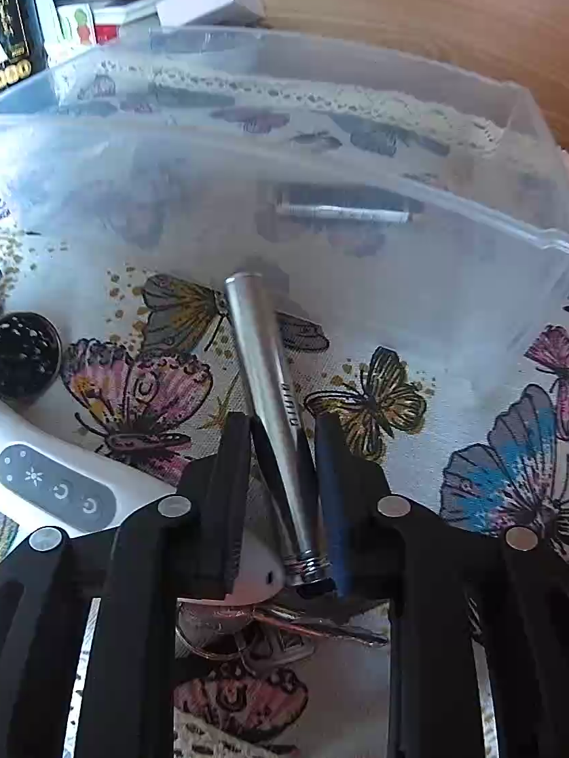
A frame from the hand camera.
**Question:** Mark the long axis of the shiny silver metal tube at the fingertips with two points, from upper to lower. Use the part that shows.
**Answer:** (246,271) and (311,582)

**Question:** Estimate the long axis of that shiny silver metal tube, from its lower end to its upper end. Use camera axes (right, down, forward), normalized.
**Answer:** x=-0.20, y=-0.91, z=0.37

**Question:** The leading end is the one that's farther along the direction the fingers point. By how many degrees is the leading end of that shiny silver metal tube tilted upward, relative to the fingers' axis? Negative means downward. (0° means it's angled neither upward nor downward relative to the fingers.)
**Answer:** 46

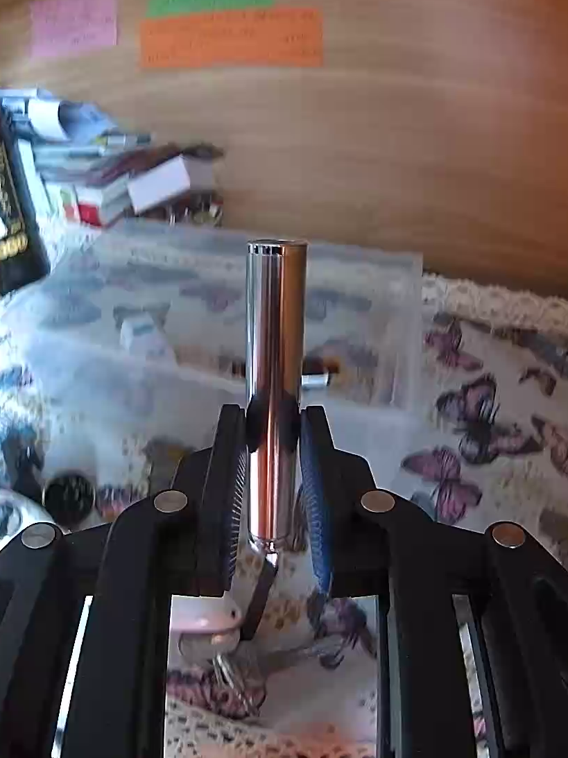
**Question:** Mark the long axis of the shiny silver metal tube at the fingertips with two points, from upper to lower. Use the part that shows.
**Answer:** (279,240) and (266,551)

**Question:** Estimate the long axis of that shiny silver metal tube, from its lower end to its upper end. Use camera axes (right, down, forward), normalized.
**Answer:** x=0.04, y=-0.96, z=-0.29

